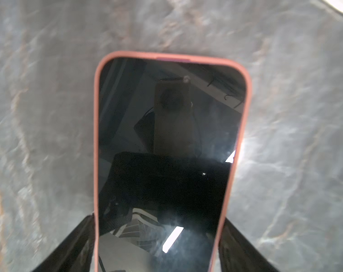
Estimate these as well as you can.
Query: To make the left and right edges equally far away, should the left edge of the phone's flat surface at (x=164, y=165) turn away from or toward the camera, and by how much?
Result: Turn it 4 degrees toward the camera
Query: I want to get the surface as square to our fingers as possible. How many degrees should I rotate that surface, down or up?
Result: Turn it 15 degrees down
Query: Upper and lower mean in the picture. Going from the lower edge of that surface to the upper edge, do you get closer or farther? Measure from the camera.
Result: Closer
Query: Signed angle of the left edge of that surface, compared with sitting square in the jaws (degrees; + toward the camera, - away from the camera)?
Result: -7
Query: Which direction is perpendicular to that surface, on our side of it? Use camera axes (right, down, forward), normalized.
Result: [-0.01, 0.19, -0.98]
